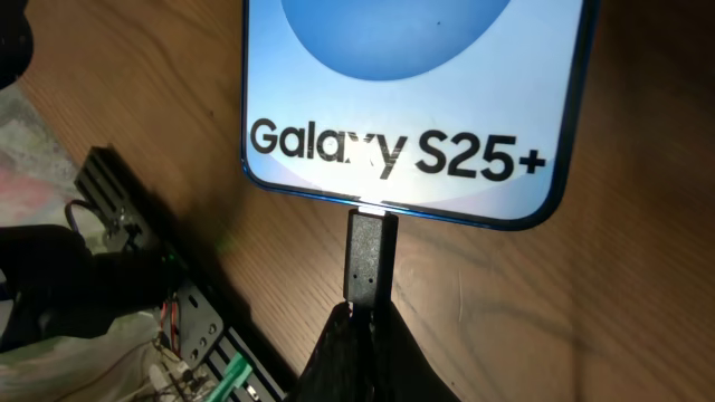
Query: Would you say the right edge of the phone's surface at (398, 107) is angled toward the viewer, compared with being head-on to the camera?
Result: Yes.
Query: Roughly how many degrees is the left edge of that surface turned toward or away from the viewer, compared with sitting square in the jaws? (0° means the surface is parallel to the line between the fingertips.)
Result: Away from the viewer by 21 deg.
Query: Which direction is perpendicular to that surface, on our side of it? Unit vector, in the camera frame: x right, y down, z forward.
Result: x=-0.36, y=0.19, z=-0.91
